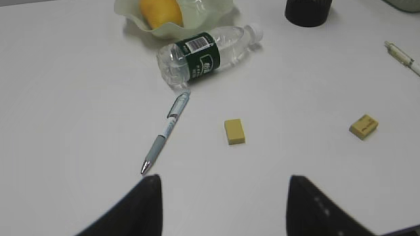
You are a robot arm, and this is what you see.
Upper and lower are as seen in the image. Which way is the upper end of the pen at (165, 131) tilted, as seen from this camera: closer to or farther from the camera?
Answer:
Farther from the camera.
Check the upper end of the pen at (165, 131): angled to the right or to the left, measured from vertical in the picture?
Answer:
To the right.
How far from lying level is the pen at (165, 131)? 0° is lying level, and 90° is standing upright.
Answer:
2 degrees.
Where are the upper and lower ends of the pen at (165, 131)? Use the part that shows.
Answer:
(187, 89) and (142, 174)
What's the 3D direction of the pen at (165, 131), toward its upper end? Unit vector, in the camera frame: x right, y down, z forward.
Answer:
[0.30, -0.71, 0.64]
